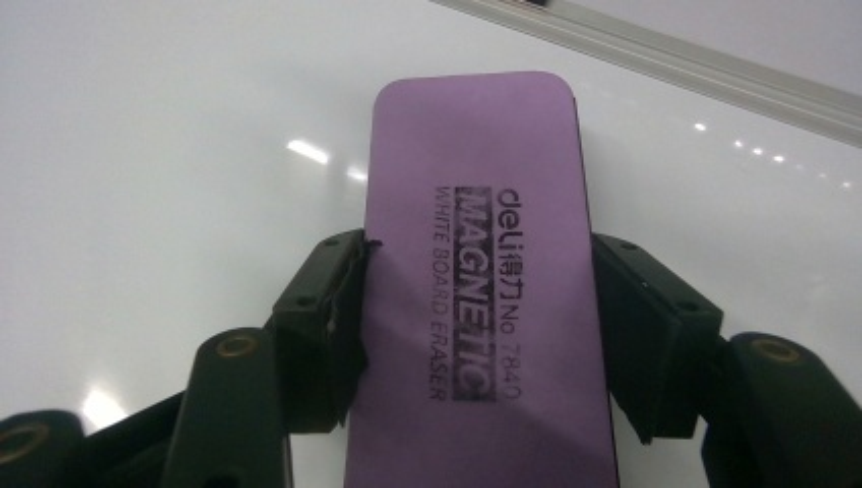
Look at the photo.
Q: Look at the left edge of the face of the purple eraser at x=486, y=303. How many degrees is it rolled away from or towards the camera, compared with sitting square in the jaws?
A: 7 deg away from the camera.
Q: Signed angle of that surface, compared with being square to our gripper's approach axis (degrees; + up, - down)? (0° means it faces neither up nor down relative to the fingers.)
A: 35
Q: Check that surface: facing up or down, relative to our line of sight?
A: Up.
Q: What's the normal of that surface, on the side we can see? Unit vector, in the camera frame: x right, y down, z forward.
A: [-0.11, -0.30, -0.95]
